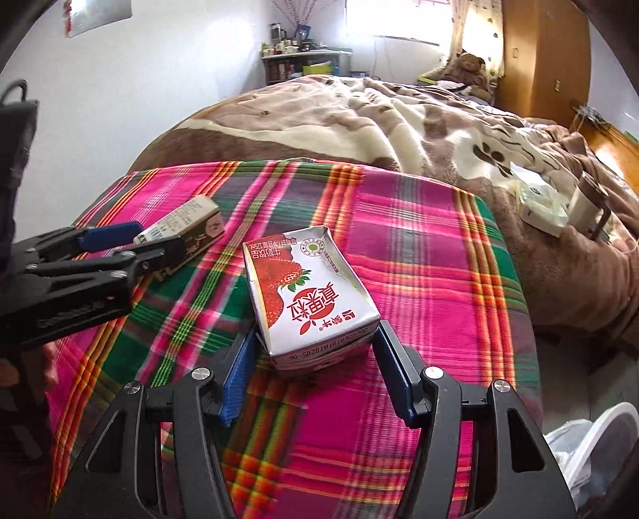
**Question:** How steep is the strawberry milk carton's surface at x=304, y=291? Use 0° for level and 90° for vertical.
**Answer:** 7 deg

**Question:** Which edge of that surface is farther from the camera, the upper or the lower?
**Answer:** Upper

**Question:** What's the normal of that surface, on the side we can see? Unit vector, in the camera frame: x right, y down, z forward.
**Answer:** [-0.01, -0.75, -0.66]

